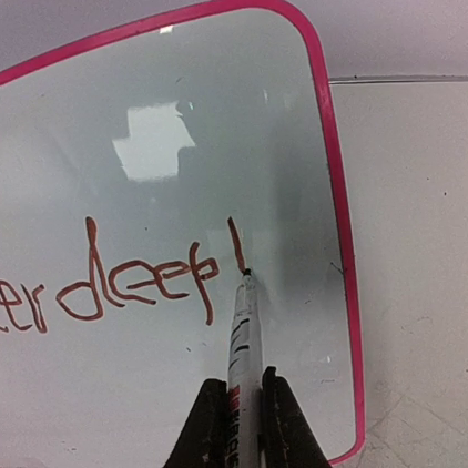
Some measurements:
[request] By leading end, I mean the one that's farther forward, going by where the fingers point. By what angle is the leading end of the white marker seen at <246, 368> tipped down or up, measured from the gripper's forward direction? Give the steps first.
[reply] Ends: upper <247, 270>; lower <243, 467>
Axis, lower to upper (right, down, forward): [0.04, -0.23, 0.97]
Fingers: [0.02, -0.52, 0.86]
Result: down by 18 degrees
